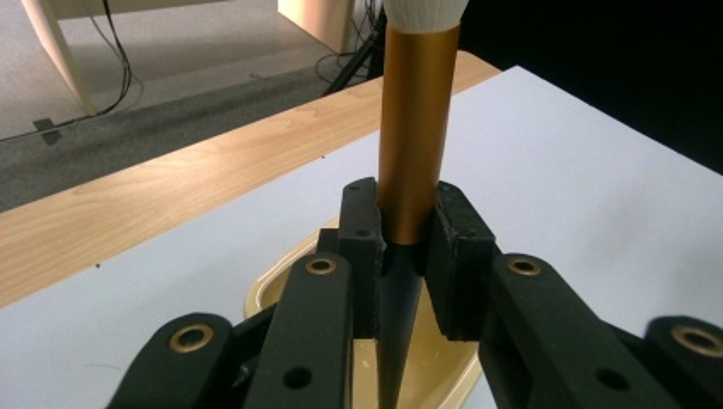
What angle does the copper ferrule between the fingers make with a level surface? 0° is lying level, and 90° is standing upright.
66 deg
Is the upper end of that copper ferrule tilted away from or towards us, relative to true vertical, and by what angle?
away by 20 deg
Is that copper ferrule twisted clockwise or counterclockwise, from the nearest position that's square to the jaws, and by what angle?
CW by 2 deg
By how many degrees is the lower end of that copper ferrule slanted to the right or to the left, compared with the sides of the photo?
left by 6 deg
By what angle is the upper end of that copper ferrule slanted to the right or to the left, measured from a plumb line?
left by 14 deg
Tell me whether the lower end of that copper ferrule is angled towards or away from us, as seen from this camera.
away
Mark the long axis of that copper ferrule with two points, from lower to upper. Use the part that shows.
(402, 243) and (425, 24)
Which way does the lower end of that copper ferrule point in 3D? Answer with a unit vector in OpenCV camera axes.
[-0.04, 0.90, 0.44]
